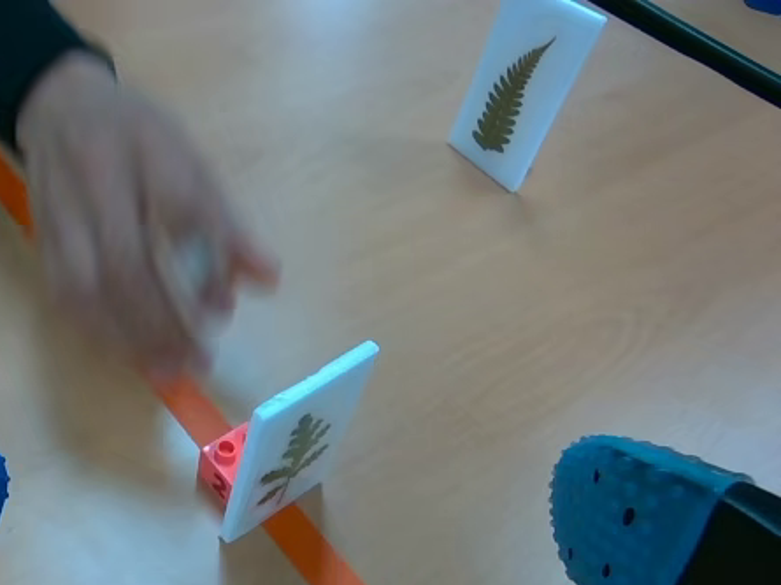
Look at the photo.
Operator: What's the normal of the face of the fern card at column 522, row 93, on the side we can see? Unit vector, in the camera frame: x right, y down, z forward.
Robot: (-0.62, 0.21, -0.76)
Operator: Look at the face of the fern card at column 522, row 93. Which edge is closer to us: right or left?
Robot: The right edge
